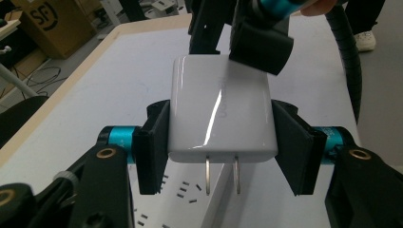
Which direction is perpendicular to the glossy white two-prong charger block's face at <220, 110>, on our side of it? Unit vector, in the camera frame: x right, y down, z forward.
[-0.01, -0.41, -0.91]
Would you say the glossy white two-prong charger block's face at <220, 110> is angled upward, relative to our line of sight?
Yes.
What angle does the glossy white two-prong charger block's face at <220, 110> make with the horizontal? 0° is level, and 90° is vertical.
22 degrees.
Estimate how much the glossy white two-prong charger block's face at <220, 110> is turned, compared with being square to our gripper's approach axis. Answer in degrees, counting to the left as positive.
1
